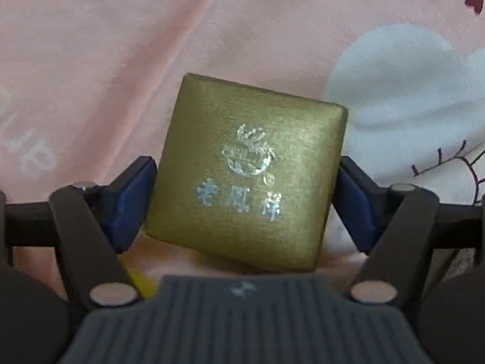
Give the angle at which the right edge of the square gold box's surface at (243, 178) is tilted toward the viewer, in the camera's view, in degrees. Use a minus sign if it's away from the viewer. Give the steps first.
Normal (right, down, forward): x=-0.10, y=-0.04, z=-0.99
Result: 6
